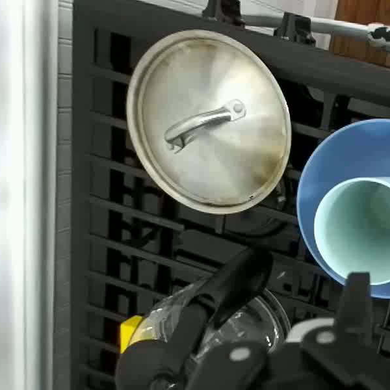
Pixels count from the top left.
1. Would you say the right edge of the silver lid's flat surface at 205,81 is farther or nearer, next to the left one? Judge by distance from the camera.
Nearer.
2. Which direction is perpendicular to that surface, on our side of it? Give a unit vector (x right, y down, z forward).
[-0.58, 0.23, -0.79]
